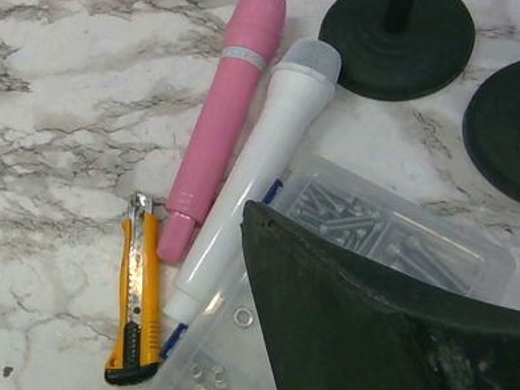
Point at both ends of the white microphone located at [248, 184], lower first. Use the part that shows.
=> [173, 319] and [325, 43]
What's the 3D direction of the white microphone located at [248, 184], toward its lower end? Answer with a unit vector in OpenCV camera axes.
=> (-0.47, 0.86, -0.18)
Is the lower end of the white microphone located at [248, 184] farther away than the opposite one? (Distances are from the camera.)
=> No.
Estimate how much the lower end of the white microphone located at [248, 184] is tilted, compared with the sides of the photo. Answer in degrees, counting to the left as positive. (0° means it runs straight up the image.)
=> 29
